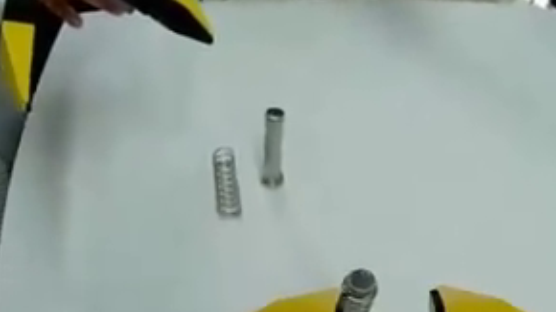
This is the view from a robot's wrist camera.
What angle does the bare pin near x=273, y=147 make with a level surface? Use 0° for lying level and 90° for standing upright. 89 deg
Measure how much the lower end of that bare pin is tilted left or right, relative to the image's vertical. 3 deg left
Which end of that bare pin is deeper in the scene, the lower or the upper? lower
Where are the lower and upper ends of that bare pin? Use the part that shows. x=271, y=186 and x=275, y=107
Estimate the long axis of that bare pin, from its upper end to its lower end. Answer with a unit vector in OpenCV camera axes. x=-0.05, y=0.74, z=0.67
